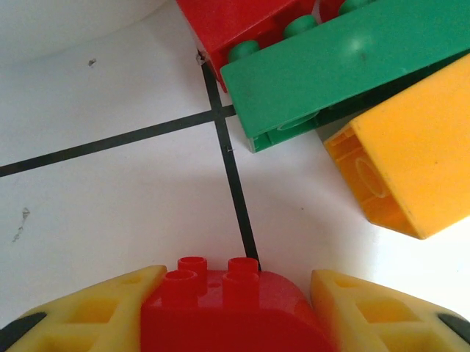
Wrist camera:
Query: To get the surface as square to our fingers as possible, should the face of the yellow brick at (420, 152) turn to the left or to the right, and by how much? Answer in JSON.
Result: {"turn": "right", "degrees": 9}
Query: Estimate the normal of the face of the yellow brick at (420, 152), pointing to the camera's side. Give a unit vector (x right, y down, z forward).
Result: [-0.13, -0.04, -0.99]
